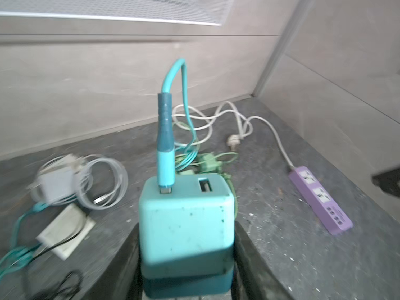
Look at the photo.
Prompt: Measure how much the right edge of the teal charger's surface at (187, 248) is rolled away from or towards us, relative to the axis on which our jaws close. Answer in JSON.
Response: {"direction": "away", "degrees": 4}

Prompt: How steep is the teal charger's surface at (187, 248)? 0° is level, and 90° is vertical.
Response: 50 degrees

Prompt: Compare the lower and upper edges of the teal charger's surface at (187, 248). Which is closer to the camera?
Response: Upper

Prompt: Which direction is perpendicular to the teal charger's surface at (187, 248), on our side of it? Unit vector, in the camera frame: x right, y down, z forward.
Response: x=0.13, y=0.19, z=-0.97

